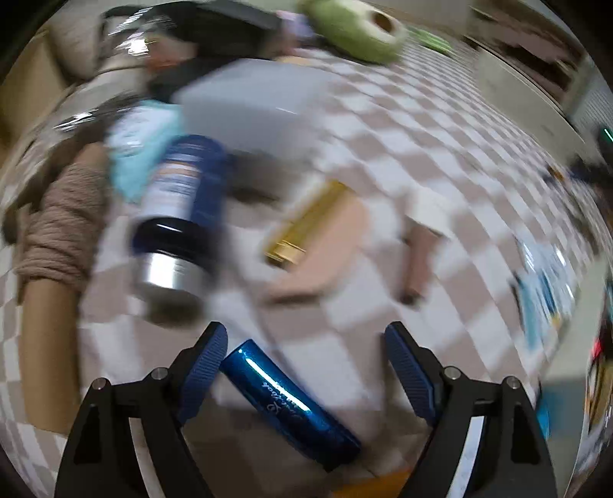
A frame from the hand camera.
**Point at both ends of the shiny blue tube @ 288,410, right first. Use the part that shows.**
348,463 and 234,350

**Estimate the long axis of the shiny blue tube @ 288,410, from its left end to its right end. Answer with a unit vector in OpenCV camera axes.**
(0.68, 0.66, -0.32)

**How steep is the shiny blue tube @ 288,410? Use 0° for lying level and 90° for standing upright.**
1 degree.

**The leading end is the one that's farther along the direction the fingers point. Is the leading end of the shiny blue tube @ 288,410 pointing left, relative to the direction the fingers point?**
Yes.

